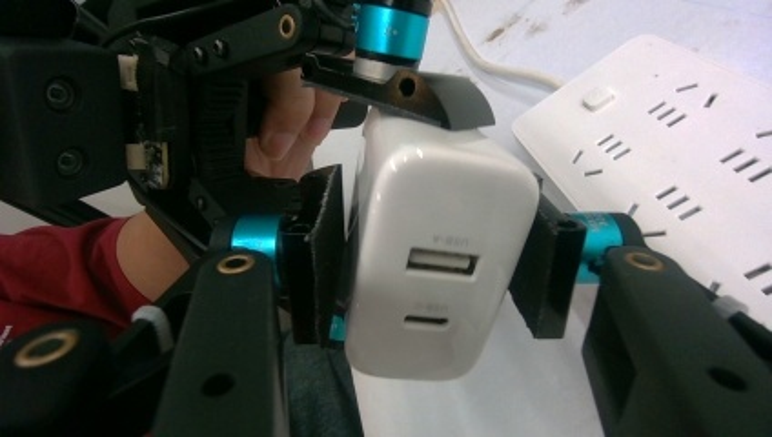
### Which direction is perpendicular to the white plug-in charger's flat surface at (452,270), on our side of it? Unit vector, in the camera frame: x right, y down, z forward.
x=0.05, y=0.40, z=-0.92

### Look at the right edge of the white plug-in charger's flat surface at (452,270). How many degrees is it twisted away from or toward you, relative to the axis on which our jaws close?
Away from me by 3°

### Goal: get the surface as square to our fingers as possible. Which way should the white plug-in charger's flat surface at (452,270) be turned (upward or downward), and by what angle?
Turn it upward by 6°

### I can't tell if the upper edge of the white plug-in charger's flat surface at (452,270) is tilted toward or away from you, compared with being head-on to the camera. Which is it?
Toward me

